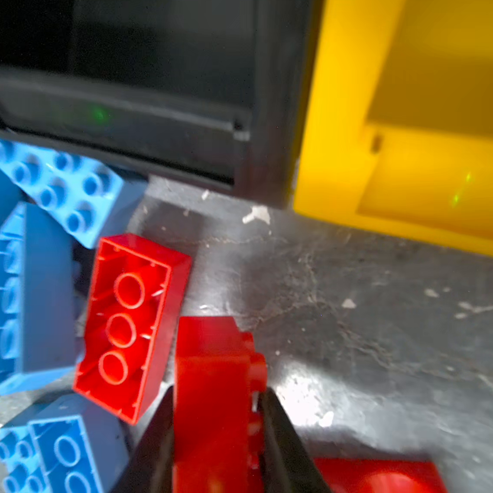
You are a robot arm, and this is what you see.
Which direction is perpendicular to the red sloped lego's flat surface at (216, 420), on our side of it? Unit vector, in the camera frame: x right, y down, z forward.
x=0.13, y=0.19, z=-0.97

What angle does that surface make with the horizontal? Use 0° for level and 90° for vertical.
21 degrees

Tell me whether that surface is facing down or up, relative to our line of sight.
down

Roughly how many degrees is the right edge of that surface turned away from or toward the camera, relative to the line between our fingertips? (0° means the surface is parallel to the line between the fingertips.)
away by 2 degrees

